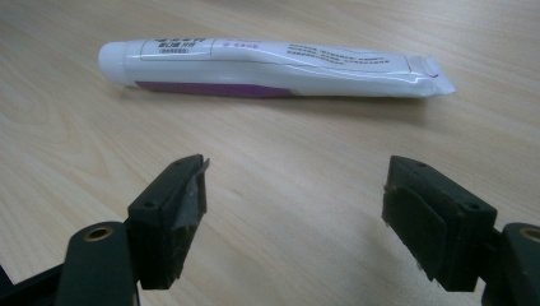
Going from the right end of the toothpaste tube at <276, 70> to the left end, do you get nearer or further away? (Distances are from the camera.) further away
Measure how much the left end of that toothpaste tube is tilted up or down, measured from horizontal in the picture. 2 degrees up
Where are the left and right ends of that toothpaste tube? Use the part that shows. <99, 63> and <456, 78>
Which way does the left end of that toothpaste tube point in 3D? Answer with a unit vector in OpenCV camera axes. x=-0.98, y=-0.09, z=0.18
